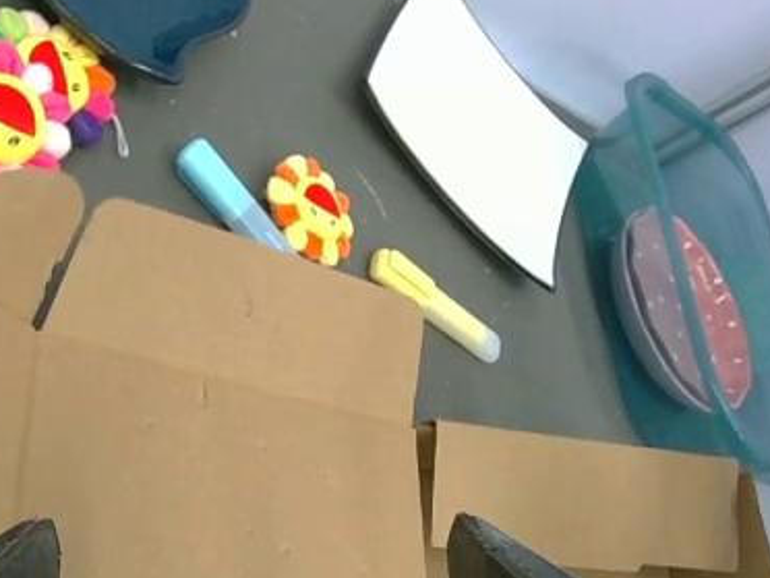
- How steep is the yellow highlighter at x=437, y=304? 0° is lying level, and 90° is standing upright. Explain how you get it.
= Ends: left x=376, y=252; right x=498, y=358
Axis, right to left (right, down, forward): (-0.66, -0.55, -0.52)
Up: (0.70, -0.41, -0.58)
Result: 4 degrees
